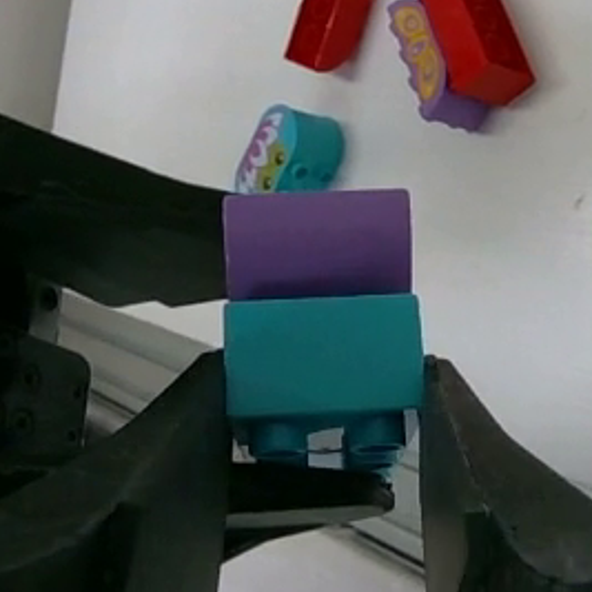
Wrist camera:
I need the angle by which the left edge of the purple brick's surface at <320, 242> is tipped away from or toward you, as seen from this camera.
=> toward me by 1°
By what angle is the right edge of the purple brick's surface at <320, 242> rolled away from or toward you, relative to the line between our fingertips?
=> away from me by 5°
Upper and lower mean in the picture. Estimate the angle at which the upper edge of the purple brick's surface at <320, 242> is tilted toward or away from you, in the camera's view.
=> toward me by 2°
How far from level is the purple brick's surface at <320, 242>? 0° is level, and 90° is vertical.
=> 53°
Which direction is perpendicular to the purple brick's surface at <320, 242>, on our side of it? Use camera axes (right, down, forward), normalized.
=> x=0.00, y=0.10, z=-0.99
